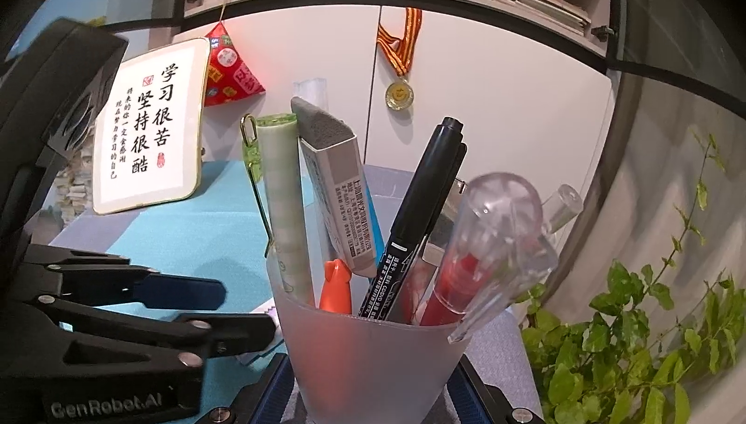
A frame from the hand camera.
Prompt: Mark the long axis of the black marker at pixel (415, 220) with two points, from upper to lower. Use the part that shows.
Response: (457, 120) and (370, 321)

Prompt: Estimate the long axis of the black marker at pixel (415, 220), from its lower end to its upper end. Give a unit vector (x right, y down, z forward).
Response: (0.39, -0.92, 0.01)

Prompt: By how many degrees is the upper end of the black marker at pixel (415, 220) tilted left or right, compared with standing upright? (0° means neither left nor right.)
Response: 13° right.

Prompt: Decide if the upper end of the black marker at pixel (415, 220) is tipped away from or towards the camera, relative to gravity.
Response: Away.

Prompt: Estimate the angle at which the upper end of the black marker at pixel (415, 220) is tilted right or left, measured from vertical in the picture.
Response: 23° right.

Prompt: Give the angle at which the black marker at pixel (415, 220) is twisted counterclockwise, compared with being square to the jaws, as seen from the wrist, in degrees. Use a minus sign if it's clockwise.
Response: -22

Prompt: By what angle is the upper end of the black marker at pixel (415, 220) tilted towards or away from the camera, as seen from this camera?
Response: 3° away.

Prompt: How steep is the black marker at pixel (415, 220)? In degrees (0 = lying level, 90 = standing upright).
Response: 58°.

